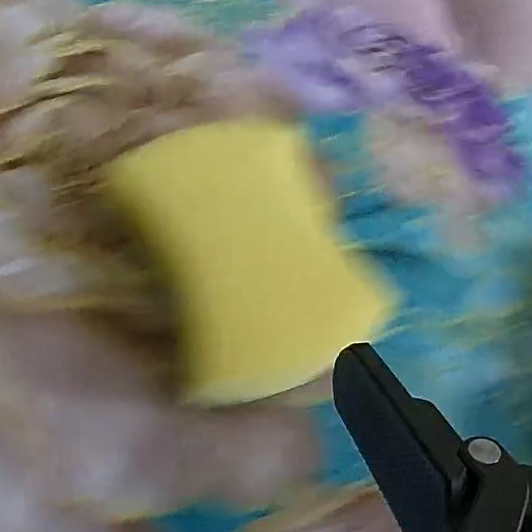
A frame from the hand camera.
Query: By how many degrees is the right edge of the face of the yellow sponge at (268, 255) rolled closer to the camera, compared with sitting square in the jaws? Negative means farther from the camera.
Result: -6
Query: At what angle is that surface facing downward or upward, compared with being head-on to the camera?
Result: up by 29°
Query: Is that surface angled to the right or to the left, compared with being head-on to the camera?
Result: right
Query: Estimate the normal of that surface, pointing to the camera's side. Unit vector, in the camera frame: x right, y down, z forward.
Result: x=0.34, y=-0.44, z=-0.83
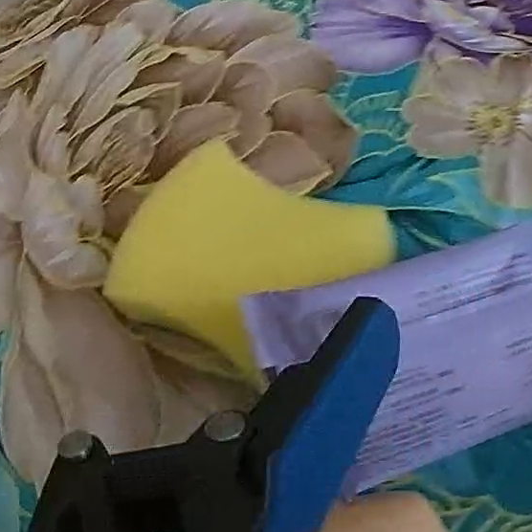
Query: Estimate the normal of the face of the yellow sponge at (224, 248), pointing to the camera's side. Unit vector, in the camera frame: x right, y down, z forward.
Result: x=-0.33, y=-0.48, z=-0.81
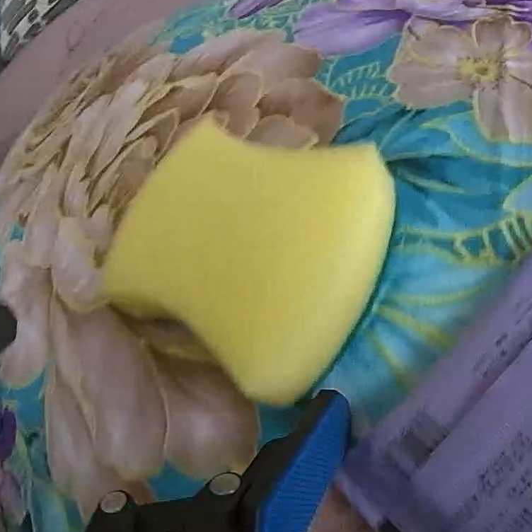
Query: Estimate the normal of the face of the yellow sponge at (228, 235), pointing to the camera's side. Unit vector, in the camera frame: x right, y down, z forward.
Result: x=-0.47, y=-0.44, z=-0.77
